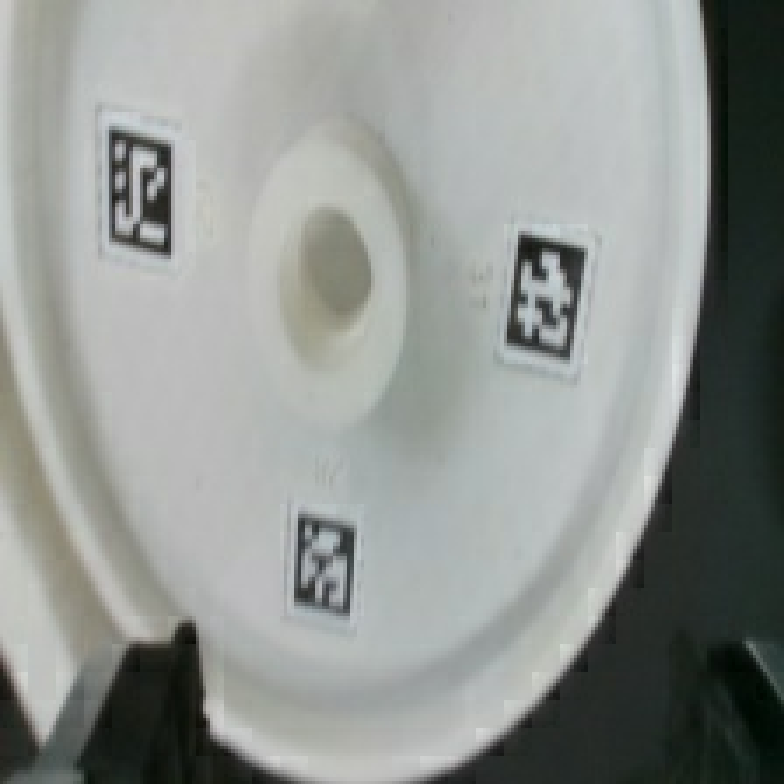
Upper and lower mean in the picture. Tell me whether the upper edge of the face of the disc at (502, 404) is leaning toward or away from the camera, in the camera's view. Toward
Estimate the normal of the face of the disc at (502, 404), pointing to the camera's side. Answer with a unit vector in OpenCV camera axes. [-0.07, 0.36, -0.93]
